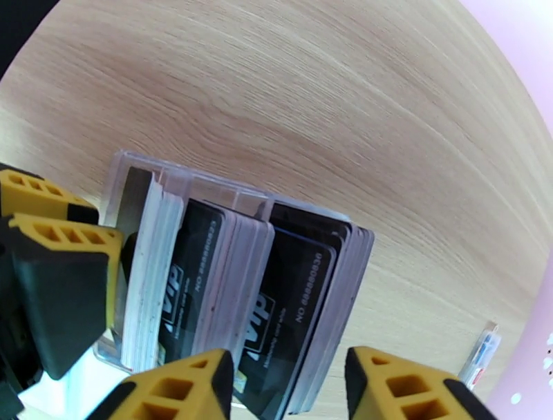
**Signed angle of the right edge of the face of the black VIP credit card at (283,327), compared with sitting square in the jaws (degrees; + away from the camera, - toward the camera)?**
-29

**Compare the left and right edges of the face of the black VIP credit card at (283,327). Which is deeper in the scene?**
Left

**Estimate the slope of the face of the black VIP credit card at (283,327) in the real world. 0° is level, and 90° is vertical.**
49 deg

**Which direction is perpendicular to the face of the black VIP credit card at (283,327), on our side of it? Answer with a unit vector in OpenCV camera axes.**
x=-0.52, y=-0.18, z=-0.84

